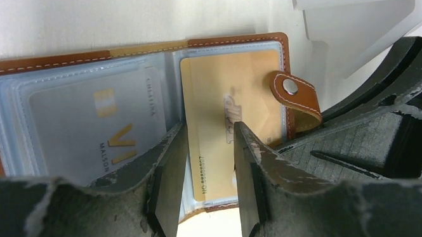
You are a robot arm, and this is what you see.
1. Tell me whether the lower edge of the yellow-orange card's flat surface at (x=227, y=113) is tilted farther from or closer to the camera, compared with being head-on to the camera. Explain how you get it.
Normal (right, down, forward): x=0.23, y=0.24, z=-0.94
Result: farther from the camera
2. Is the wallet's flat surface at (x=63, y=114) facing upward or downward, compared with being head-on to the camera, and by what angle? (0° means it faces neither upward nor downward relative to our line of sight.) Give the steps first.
Normal (right, down, forward): x=0.53, y=0.18, z=-0.83
Result: downward by 10 degrees
